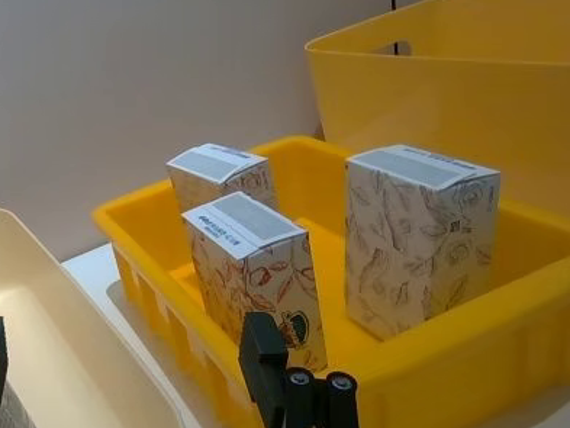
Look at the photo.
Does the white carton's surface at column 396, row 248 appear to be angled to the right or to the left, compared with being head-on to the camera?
To the left
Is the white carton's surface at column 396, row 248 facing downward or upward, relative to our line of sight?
Downward
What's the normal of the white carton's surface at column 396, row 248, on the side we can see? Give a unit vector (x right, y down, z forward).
(-0.82, 0.27, -0.50)
